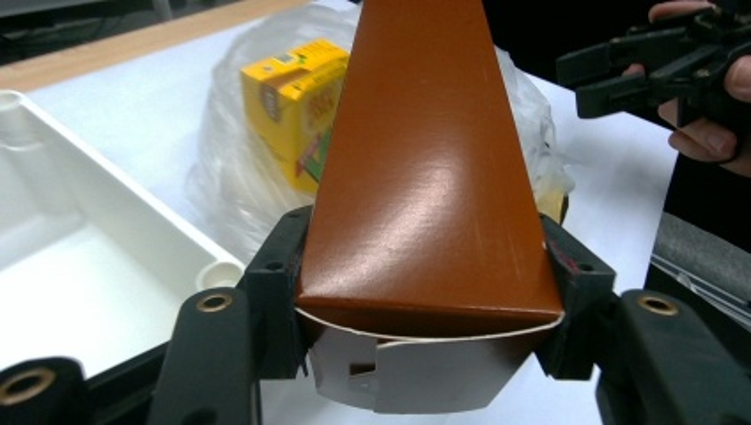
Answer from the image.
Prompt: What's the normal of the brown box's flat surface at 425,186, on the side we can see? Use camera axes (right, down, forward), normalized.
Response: (0.02, -0.62, -0.78)

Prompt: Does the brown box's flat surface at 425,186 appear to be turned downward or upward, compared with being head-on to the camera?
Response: Up

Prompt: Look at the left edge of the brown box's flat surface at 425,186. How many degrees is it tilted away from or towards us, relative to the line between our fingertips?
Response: 1° towards

